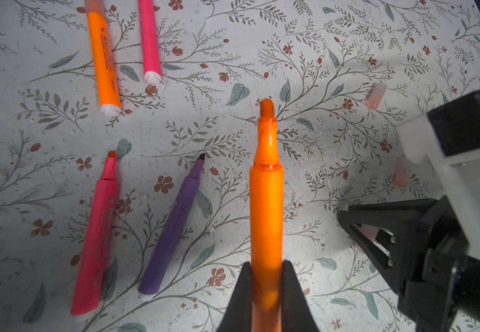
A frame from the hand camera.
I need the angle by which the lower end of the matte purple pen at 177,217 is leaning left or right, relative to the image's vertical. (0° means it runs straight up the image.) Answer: 22° left
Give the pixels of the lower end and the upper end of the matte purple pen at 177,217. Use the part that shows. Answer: 143,300 and 203,153
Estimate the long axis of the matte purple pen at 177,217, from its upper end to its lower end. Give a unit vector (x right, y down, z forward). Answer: (-0.33, 0.91, -0.23)
